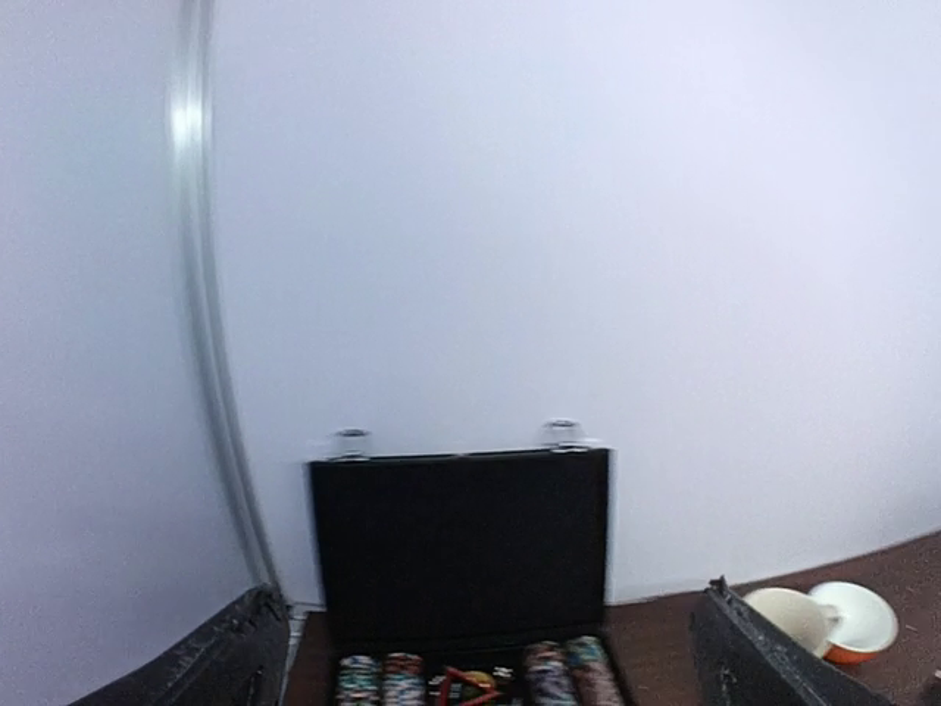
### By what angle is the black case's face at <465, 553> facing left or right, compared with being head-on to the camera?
6 degrees right

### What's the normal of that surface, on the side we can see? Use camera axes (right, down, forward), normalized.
[0.11, 0.03, -0.99]

